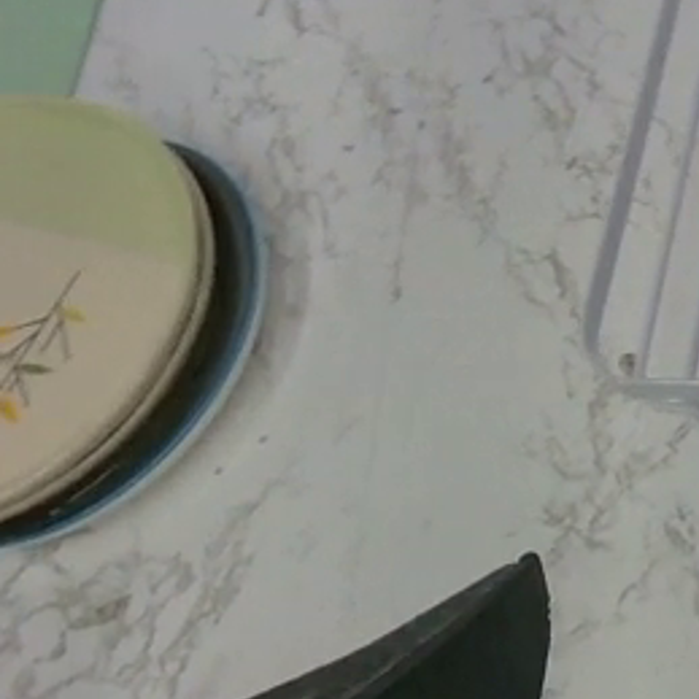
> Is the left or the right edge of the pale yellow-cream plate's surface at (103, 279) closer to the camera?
Right
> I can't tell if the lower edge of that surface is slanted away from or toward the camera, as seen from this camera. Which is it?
Toward
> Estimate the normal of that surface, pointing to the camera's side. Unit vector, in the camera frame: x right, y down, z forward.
(-0.50, -0.44, -0.74)
